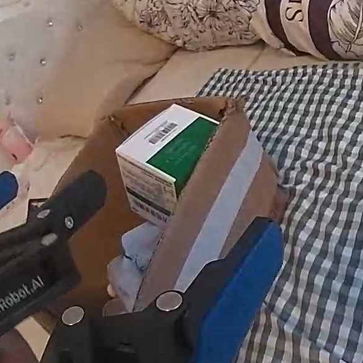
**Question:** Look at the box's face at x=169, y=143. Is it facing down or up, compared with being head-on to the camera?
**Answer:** Up.

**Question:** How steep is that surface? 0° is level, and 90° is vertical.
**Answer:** 26 degrees.

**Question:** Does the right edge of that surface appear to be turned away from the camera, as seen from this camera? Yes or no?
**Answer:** No.

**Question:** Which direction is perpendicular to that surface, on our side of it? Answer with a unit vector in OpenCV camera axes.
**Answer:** x=-0.15, y=-0.71, z=-0.68

